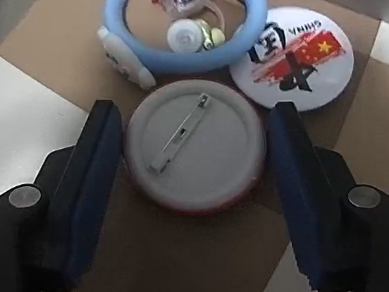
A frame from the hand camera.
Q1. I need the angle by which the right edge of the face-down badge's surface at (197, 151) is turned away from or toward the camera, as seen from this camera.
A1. toward by 6°

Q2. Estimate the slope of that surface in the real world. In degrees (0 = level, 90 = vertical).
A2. 4°

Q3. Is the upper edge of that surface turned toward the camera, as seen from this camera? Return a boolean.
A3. false

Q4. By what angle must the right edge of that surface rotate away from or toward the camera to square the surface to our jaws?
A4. turn it away from the camera by 6°

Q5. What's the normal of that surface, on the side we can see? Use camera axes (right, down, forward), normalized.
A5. x=-0.10, y=-0.22, z=-0.97

